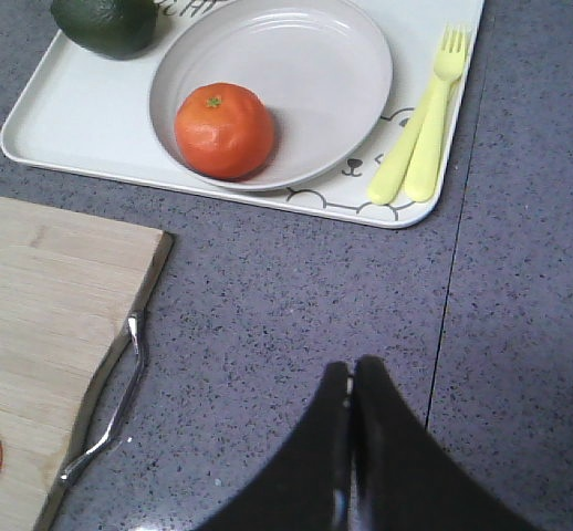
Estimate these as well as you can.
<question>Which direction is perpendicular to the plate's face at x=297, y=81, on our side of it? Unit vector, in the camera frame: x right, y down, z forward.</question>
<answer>x=-0.24, y=-0.38, z=-0.89</answer>
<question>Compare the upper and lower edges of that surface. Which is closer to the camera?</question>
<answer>the lower edge</answer>
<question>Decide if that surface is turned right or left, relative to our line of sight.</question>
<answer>left</answer>
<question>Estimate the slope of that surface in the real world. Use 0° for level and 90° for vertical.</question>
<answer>1°</answer>
